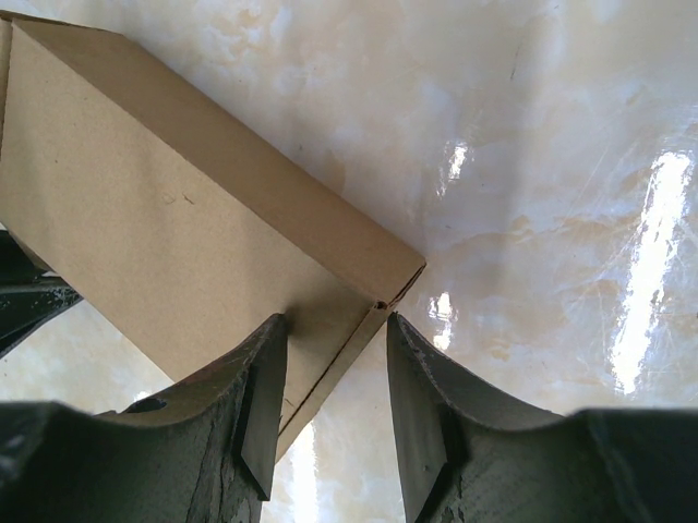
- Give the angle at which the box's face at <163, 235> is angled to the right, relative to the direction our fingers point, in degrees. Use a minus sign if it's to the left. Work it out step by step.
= Normal (right, down, forward): [-0.39, 0.27, -0.88]
Fingers: [0.00, -0.76, 0.65]
Result: -27
